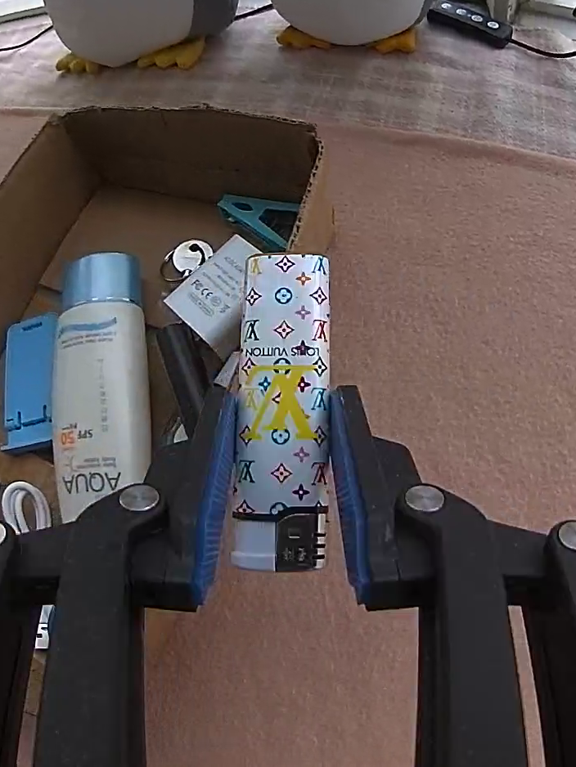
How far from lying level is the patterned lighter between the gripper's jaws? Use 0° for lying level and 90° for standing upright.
10 degrees

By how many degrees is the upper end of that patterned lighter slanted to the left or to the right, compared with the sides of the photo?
2 degrees right

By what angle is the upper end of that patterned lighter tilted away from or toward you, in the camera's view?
6 degrees away

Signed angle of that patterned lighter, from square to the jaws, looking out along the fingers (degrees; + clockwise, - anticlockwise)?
3

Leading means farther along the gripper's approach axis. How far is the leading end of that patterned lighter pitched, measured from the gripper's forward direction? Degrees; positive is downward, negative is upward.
-54

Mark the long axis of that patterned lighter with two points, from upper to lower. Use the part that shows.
291,254 and 278,571

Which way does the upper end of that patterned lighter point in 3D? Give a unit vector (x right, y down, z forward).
(0.04, -0.99, 0.15)

